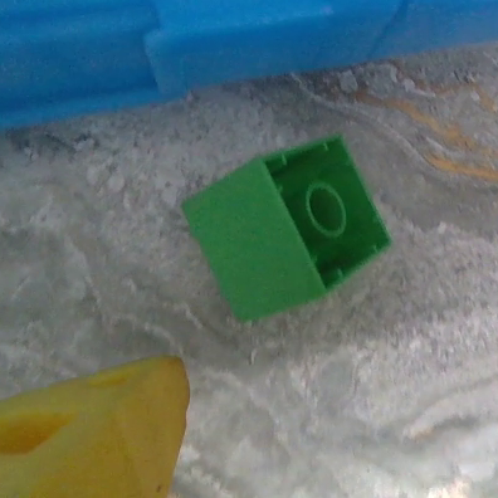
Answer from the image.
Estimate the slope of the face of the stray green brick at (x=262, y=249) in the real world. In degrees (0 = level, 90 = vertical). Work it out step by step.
Normal (right, down, forward): x=-0.62, y=0.31, z=-0.72
Up: x=-0.03, y=0.04, z=-1.00
Result: 41 degrees
